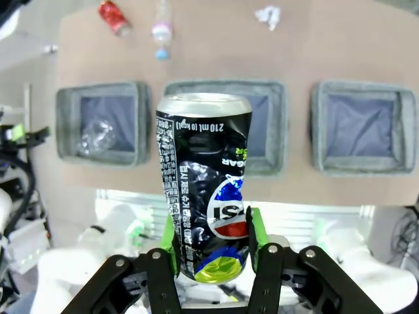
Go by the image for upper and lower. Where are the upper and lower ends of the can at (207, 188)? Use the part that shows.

(200, 92) and (214, 284)

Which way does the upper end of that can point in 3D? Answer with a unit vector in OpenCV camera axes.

(-0.06, -0.95, -0.30)

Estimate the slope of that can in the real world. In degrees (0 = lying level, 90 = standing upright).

8 degrees

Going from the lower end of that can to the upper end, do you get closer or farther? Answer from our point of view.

closer

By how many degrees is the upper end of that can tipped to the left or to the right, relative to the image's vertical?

4 degrees left

